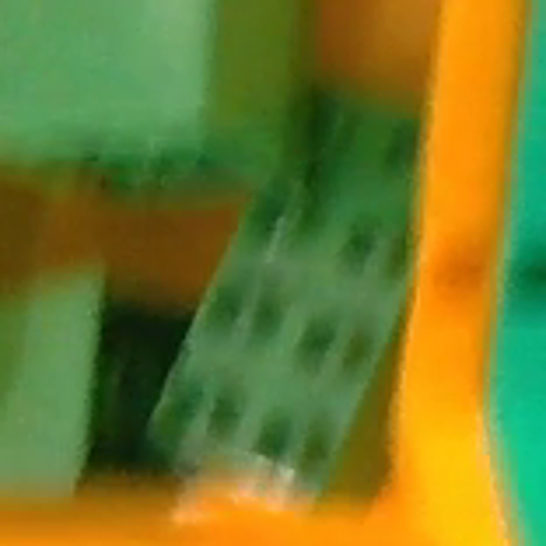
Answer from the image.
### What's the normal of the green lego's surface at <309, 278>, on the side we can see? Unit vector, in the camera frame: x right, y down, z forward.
[-0.48, -0.13, -0.87]

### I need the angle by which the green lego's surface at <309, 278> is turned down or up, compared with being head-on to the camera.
8° up

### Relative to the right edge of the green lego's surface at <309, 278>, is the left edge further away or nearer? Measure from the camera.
Further away

